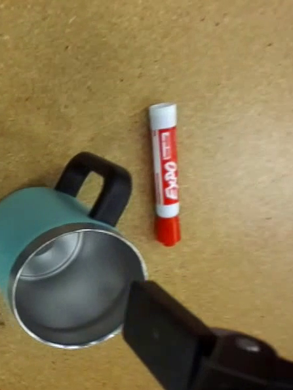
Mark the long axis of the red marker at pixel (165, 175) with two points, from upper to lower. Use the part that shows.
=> (161, 103) and (169, 246)
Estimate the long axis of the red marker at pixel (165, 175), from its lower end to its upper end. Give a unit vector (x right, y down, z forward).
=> x=-0.08, y=-0.93, z=-0.36
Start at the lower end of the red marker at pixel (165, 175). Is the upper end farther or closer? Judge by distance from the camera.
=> Closer
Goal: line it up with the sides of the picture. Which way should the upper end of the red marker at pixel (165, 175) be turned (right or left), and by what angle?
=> Turn it right by 3 degrees
